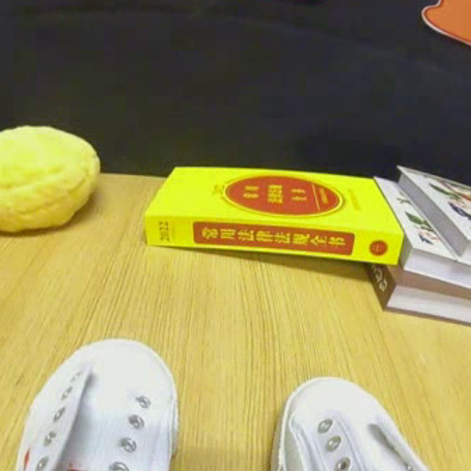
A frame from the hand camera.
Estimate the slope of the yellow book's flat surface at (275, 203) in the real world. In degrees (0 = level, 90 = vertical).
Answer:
10°
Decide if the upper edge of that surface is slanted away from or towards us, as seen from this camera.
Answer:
away from us
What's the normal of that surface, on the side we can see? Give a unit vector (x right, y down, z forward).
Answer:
[0.00, -0.87, -0.49]
